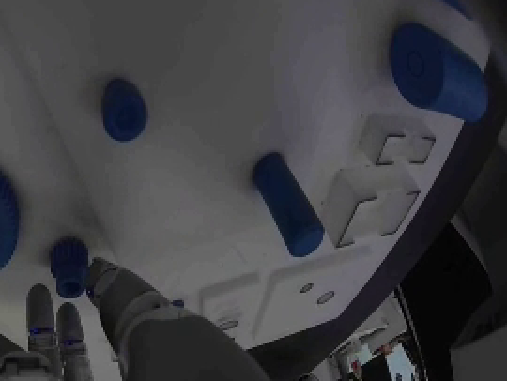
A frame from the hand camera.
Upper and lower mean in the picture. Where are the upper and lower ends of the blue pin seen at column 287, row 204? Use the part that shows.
column 260, row 159 and column 312, row 251
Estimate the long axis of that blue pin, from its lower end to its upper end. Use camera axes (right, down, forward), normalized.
x=-0.45, y=-0.66, z=0.61
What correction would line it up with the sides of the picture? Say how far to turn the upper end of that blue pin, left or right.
Turn it 29° right.
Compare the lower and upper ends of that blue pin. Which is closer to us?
Lower.
